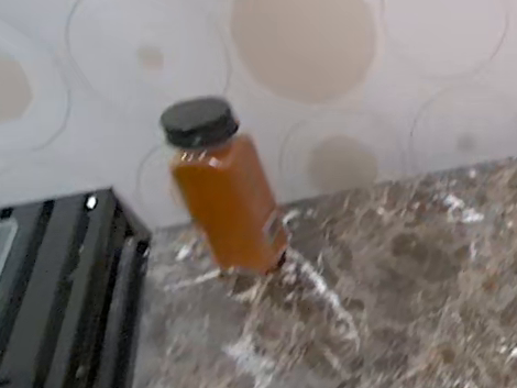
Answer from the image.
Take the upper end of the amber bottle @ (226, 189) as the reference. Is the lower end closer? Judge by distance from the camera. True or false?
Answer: false
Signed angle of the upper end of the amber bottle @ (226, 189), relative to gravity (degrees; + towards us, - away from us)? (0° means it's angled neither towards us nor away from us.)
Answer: -3
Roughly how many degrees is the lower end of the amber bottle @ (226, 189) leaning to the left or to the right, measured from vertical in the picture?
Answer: 22 deg right
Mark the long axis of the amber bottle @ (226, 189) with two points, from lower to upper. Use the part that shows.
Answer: (261, 274) and (189, 99)
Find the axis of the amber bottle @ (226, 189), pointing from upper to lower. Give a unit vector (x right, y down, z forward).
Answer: (0.29, 0.86, 0.42)
